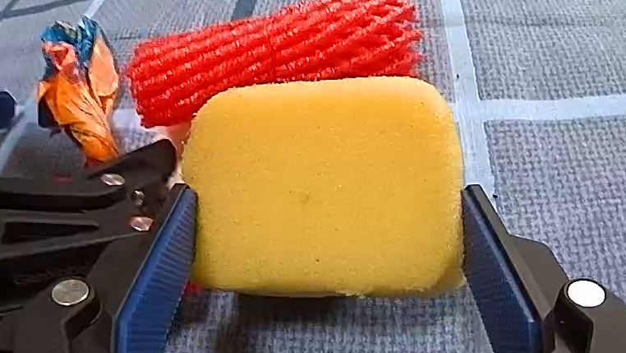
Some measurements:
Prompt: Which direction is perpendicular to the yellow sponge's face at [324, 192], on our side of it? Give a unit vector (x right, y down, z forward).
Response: (-0.28, -0.15, -0.95)

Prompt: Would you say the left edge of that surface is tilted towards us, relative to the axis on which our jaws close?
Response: No

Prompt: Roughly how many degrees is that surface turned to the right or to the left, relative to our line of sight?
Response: Left by 15 degrees

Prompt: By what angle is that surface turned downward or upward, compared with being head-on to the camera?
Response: Up by 7 degrees

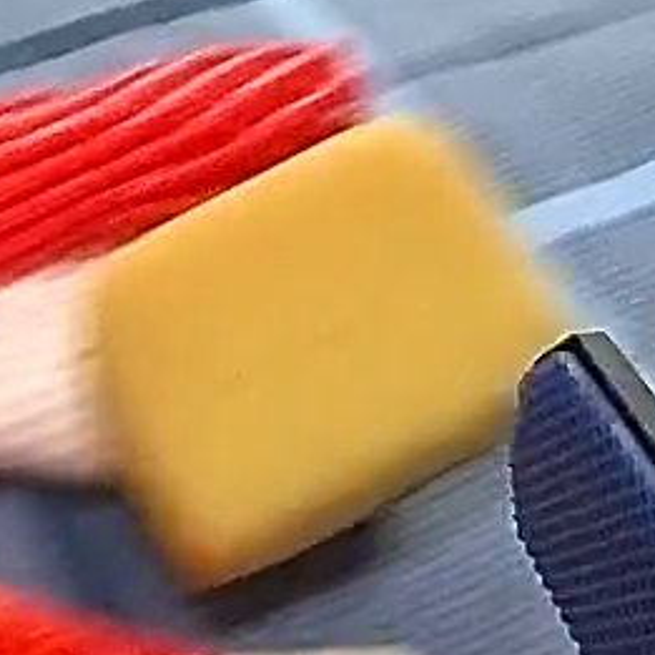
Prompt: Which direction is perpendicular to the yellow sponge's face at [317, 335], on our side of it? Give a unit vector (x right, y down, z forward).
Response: (0.11, -0.25, -0.96)

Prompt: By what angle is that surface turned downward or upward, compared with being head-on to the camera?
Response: Up by 14 degrees

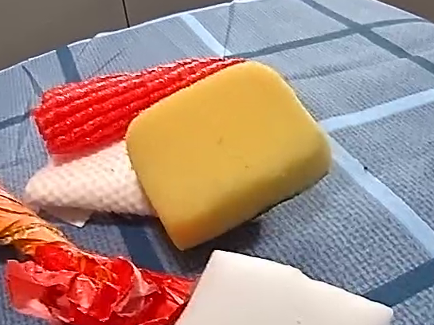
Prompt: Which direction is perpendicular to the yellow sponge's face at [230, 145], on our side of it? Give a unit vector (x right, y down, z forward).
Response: (-0.04, -0.39, -0.92)

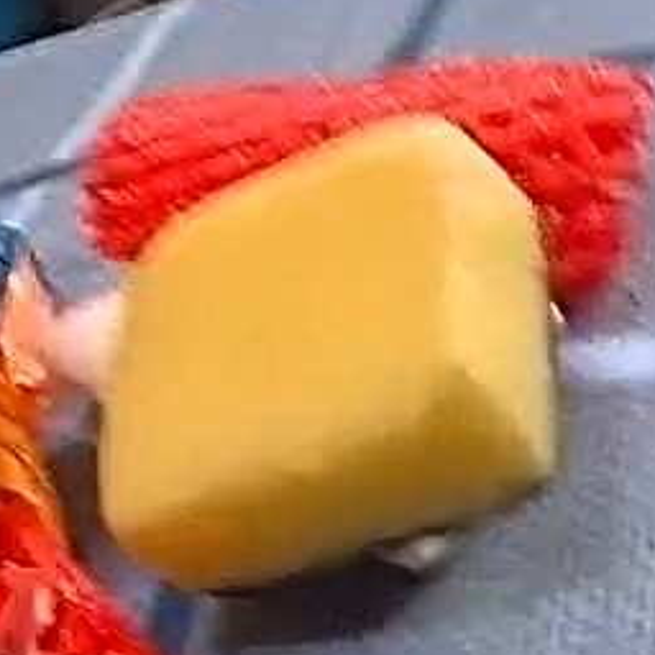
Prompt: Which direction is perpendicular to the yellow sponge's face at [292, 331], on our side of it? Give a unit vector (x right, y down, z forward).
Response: (-0.58, -0.38, -0.72)

